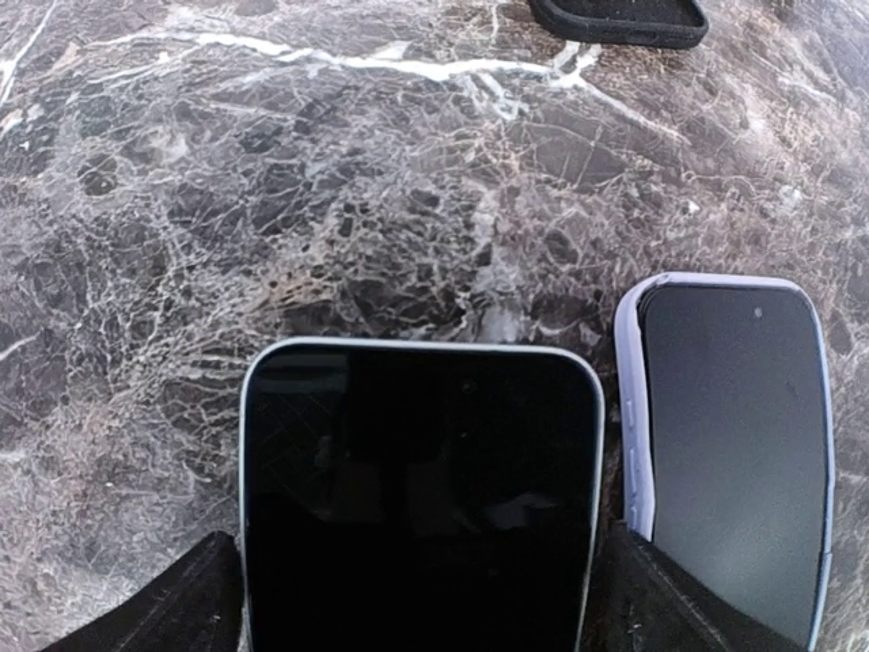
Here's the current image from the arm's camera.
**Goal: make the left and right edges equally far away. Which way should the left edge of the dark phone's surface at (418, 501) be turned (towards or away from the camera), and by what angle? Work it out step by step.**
Normal (right, down, forward): x=0.03, y=-0.11, z=-0.99
Result: 0°

